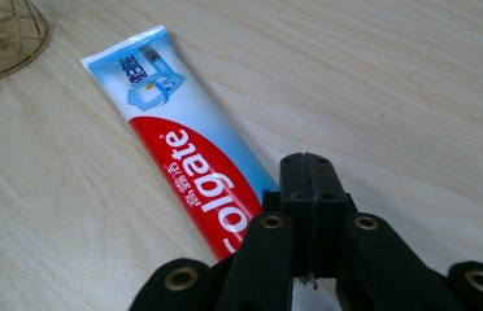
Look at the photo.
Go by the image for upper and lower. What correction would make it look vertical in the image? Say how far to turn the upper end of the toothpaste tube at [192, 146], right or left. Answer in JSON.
{"turn": "right", "degrees": 35}
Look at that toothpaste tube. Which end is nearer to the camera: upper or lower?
the lower end
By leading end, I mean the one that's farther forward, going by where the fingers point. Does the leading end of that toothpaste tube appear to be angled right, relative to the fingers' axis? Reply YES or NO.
NO
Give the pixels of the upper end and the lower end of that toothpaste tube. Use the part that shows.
[120, 42] and [255, 236]
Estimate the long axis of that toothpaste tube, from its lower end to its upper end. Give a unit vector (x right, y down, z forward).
(-0.54, -0.70, 0.46)
